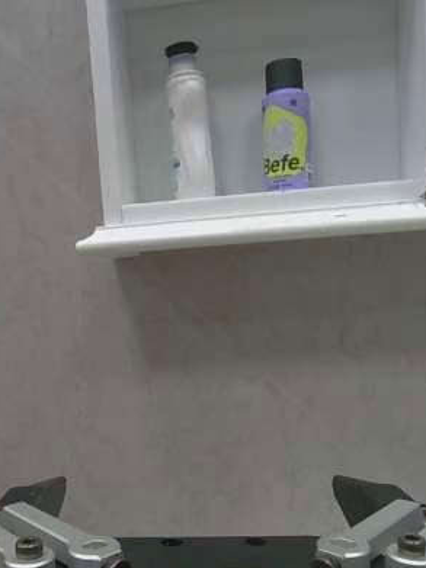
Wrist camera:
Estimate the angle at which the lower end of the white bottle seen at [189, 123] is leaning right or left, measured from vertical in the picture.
6° right.
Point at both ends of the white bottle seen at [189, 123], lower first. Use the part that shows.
[197, 197] and [180, 42]
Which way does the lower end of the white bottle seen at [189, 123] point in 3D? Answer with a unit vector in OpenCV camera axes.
[0.11, 0.99, 0.00]
